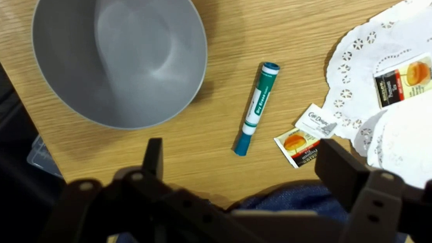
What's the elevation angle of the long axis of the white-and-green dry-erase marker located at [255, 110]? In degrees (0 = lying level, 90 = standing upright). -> 1 degree
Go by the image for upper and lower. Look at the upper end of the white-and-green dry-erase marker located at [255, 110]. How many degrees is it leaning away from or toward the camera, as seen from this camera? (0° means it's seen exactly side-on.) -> toward the camera by 25 degrees
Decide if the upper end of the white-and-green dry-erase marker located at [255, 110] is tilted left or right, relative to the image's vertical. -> right
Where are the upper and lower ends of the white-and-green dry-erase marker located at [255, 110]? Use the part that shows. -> [273, 63] and [239, 155]
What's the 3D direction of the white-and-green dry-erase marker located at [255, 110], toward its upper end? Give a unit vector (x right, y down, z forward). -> x=0.25, y=-0.84, z=-0.48
